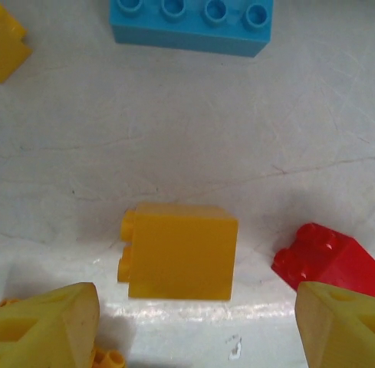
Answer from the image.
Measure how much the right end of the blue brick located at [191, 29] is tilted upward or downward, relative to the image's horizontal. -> Down by 3°.
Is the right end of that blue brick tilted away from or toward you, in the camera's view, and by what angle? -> Away by 3°.
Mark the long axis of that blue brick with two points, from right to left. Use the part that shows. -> [270, 34] and [110, 26]
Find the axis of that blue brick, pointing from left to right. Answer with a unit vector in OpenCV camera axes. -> (1.00, 0.01, 0.05)
